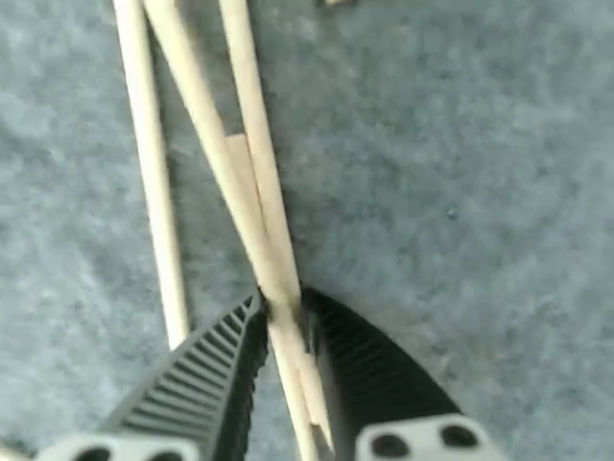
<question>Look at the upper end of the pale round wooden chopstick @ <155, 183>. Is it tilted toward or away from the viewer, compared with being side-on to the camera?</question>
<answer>toward</answer>
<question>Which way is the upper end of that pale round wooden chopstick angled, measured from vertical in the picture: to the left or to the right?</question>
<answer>left</answer>
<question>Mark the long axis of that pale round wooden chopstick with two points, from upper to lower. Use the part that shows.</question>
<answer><127, 0> and <180, 347></answer>
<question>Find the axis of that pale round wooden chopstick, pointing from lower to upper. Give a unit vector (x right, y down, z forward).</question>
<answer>(0.00, -0.91, -0.41)</answer>
